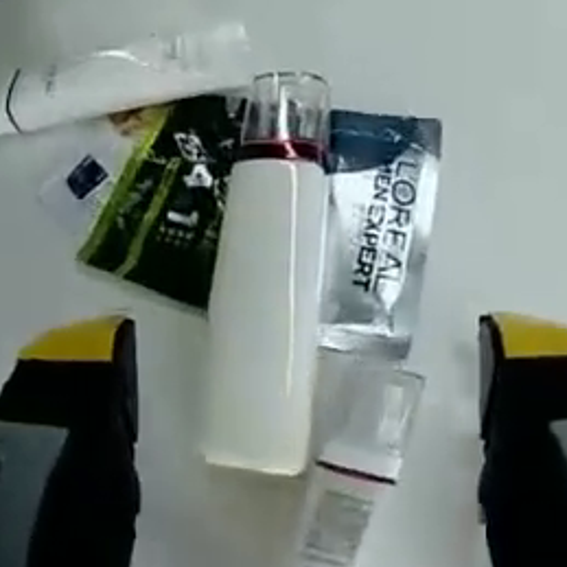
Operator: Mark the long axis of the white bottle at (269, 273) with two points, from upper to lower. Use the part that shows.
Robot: (290, 70) and (252, 473)
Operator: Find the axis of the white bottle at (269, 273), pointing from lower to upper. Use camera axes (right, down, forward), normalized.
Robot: [0.08, -0.95, 0.31]
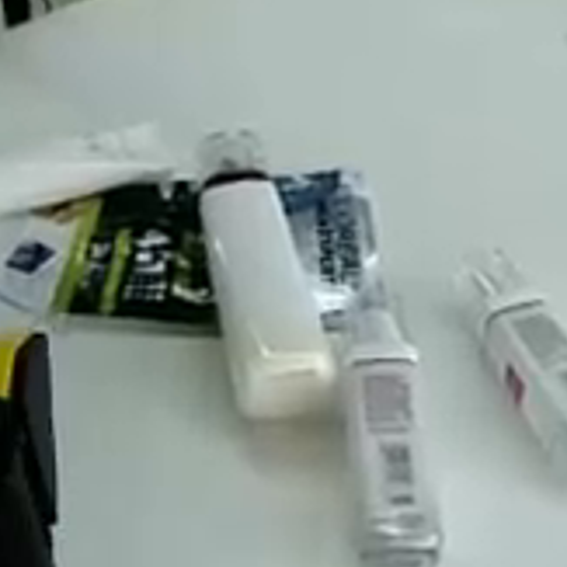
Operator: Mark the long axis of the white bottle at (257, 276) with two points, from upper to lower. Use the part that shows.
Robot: (224, 134) and (296, 416)
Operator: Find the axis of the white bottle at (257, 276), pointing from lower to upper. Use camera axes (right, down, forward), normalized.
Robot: [-0.19, -0.69, 0.70]
